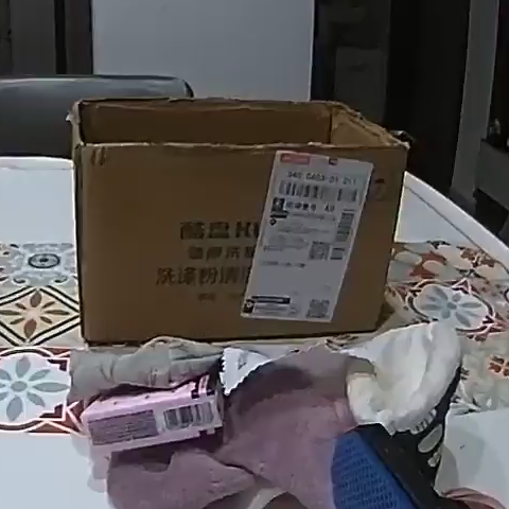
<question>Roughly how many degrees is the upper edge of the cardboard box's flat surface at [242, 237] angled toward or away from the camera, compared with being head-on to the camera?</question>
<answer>toward by 25°</answer>
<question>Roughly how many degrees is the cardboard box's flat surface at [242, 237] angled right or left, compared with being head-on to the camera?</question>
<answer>right by 14°</answer>
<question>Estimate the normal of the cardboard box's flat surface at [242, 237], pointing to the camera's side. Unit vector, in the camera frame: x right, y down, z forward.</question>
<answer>x=0.24, y=0.44, z=-0.87</answer>
